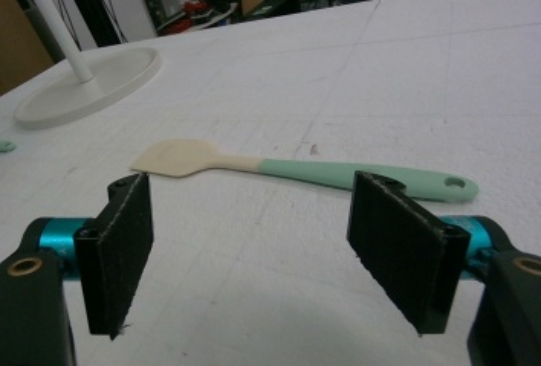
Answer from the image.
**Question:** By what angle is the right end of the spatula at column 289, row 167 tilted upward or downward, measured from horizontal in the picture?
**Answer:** down by 6 deg

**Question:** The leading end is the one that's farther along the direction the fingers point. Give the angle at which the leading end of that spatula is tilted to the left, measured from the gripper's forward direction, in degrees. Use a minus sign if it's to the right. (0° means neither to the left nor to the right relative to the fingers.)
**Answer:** 53

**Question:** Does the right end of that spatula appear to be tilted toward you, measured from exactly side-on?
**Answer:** yes

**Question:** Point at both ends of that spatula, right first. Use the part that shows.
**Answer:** column 478, row 185 and column 133, row 152

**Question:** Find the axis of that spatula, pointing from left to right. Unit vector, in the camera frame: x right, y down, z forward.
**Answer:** (0.88, 0.12, -0.46)

